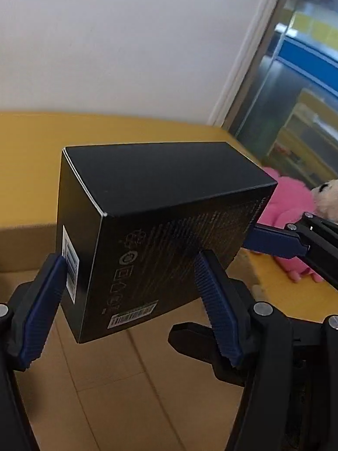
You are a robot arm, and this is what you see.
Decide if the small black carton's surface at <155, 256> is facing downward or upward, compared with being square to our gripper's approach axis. Down
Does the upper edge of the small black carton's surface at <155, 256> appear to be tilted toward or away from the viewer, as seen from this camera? Toward
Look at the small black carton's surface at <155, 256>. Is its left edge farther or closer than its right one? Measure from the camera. Closer
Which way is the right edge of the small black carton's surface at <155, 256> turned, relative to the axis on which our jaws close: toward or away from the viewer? Away
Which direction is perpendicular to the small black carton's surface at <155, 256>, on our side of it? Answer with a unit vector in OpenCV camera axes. (0.52, 0.64, -0.56)
